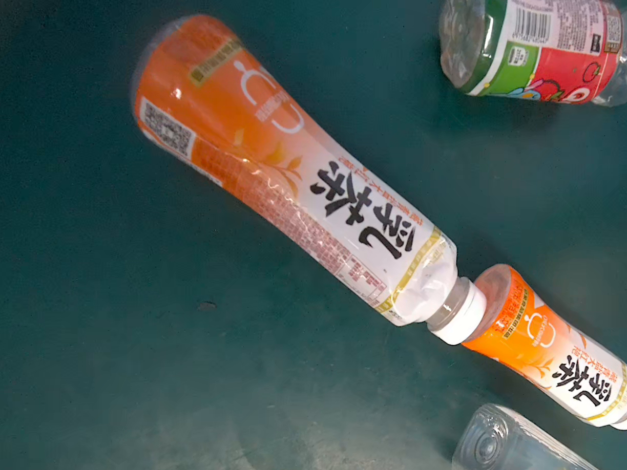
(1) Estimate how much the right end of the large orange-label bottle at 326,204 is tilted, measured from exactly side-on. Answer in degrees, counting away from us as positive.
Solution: -5
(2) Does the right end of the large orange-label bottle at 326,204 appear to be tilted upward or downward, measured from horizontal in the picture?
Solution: downward
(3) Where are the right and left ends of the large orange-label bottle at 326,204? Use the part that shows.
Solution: 443,301 and 143,54
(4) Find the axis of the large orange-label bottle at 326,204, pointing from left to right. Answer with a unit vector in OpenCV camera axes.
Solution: [0.80, 0.59, -0.06]
